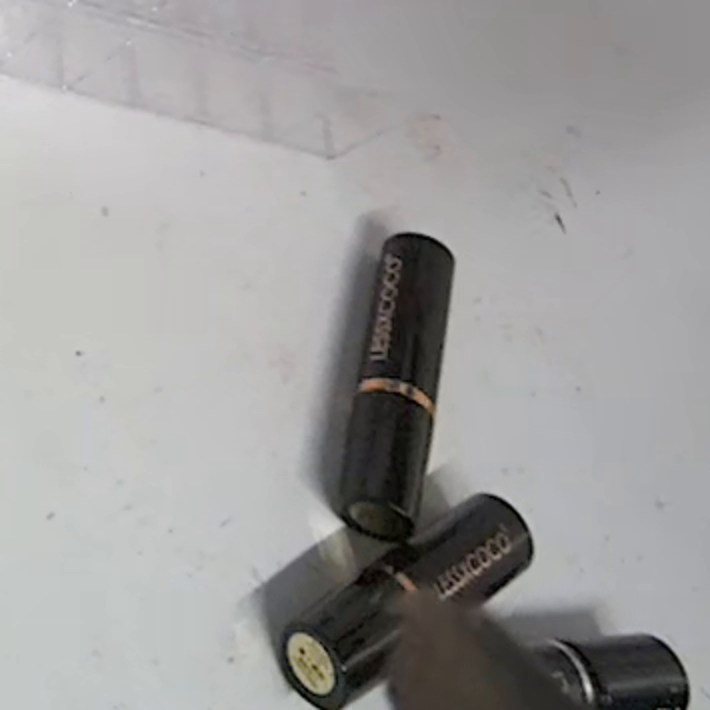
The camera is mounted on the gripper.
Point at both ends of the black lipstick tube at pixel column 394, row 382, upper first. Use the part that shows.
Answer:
column 421, row 235 and column 366, row 535
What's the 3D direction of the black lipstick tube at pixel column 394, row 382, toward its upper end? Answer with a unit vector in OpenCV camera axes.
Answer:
x=0.22, y=-0.82, z=0.53
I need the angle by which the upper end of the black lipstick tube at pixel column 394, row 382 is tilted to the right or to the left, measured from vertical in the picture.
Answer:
10° right.
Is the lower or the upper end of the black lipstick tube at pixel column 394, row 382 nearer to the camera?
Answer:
Lower.
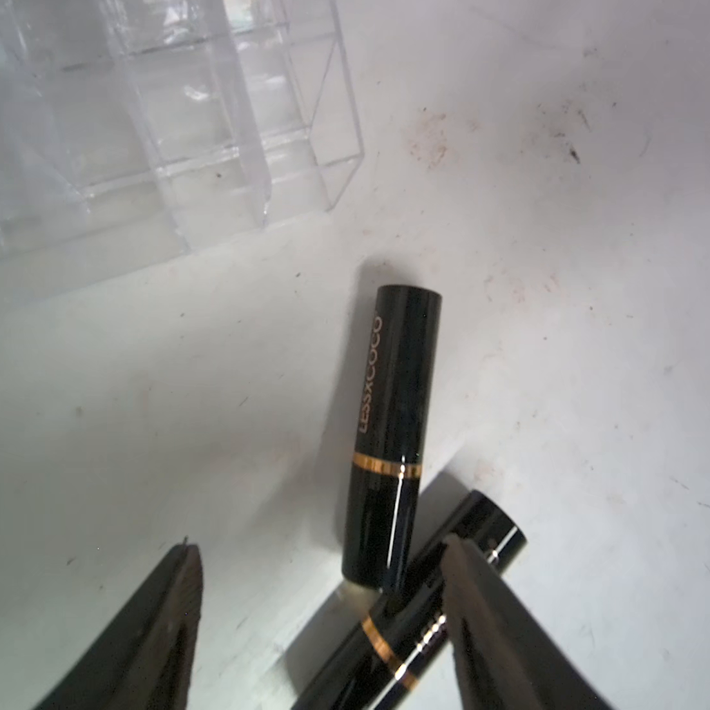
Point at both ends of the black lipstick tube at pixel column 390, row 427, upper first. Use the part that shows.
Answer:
column 406, row 285 and column 372, row 588
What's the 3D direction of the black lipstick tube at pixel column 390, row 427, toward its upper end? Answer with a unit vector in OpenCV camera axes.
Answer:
x=0.13, y=-0.99, z=0.05
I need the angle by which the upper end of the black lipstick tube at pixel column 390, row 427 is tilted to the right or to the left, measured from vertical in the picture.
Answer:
6° right.
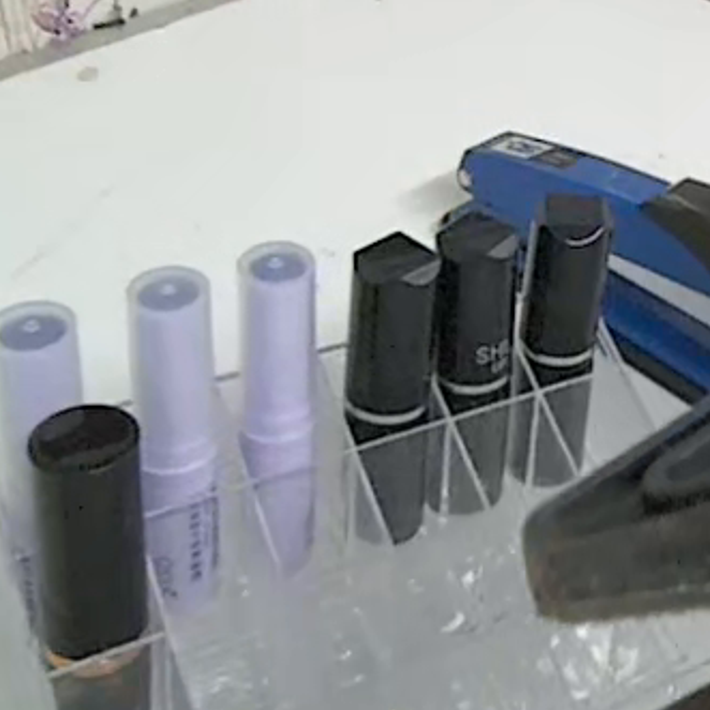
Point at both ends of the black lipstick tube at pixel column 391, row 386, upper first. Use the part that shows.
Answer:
column 391, row 234 and column 391, row 542
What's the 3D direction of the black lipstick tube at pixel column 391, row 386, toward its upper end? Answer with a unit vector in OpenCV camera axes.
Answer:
x=-0.03, y=-0.86, z=-0.51
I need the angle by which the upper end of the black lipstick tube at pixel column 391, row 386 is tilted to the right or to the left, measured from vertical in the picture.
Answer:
0°.
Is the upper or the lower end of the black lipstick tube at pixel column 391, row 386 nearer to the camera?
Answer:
Upper.
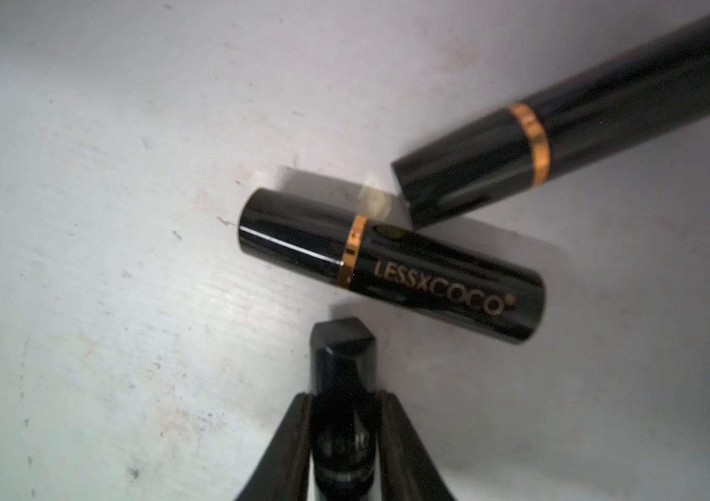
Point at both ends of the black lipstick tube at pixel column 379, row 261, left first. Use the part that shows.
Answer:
column 241, row 215 and column 541, row 316
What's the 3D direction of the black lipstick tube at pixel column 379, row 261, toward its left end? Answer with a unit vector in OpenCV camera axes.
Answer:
x=-0.95, y=-0.30, z=0.06
